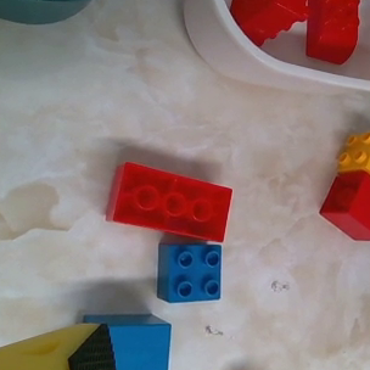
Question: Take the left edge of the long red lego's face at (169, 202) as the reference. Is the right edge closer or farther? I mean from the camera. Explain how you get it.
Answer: Normal (right, down, forward): (0.35, 0.00, -0.94)
Result: Farther

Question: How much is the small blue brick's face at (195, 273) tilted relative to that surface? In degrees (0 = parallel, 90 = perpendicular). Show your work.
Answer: Normal (right, down, forward): (0.34, -0.07, -0.94)
Other normal: (0.35, 0.00, -0.94)
Result: 4°

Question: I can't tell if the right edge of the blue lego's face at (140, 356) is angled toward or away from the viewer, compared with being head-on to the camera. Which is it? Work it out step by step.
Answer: Normal (right, down, forward): (0.37, -0.06, -0.93)
Result: Away from the viewer

